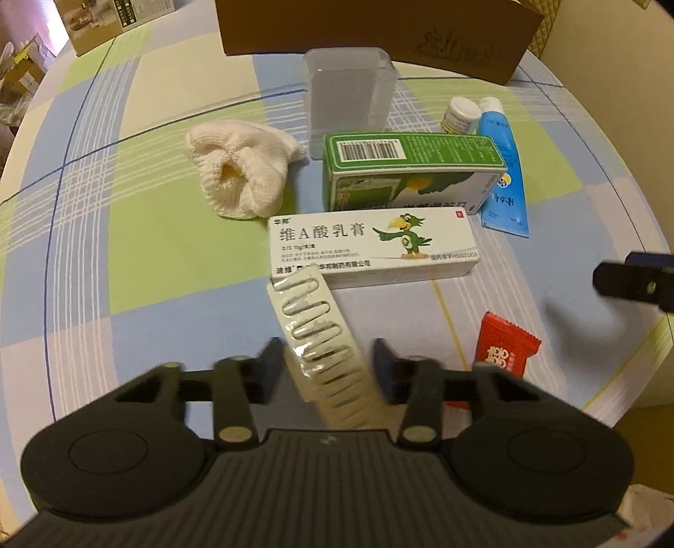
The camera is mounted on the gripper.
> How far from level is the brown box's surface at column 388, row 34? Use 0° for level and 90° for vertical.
88 degrees
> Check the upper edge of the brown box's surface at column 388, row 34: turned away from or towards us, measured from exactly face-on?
towards
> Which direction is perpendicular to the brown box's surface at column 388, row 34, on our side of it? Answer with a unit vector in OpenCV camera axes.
(-0.01, 0.95, -0.31)
